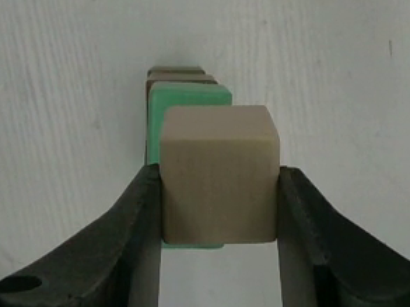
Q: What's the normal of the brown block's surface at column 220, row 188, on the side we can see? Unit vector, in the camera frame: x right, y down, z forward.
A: [0.00, 0.30, -0.95]
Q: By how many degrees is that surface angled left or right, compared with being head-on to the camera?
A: right by 1 degree
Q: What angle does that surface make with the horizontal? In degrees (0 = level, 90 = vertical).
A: 6 degrees
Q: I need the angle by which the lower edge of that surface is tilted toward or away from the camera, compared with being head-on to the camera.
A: away from the camera by 21 degrees
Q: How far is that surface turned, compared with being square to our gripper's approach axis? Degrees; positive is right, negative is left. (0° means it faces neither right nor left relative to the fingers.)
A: 3
